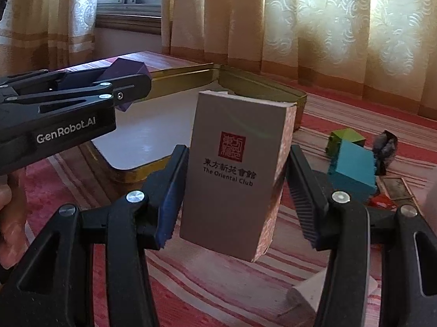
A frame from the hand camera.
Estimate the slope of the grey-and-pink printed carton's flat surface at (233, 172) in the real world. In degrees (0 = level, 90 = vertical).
68°
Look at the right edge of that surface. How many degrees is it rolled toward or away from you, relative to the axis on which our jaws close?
19° toward me
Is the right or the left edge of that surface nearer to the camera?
The right edge
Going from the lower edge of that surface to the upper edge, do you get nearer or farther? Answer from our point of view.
Nearer
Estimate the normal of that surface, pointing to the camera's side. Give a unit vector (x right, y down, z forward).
x=-0.39, y=0.18, z=-0.90
